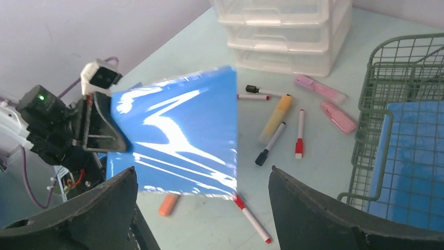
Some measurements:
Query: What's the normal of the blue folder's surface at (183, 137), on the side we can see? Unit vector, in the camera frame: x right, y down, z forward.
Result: (-0.42, -0.14, -0.90)
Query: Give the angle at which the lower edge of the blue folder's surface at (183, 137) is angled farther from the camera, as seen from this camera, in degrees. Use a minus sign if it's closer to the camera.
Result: -7
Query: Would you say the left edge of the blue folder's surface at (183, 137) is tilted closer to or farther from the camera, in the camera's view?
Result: Farther from the camera
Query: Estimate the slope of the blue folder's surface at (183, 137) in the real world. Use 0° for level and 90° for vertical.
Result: 27°
